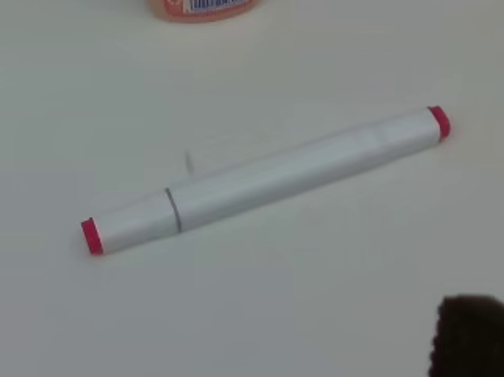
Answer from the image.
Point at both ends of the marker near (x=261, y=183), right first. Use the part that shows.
(x=449, y=121) and (x=85, y=241)
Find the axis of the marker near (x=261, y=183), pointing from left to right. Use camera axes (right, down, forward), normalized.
[0.92, -0.31, 0.24]
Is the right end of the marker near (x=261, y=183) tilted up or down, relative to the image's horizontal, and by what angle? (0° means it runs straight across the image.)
Up by 18°
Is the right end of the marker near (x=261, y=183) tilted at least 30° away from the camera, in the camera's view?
No
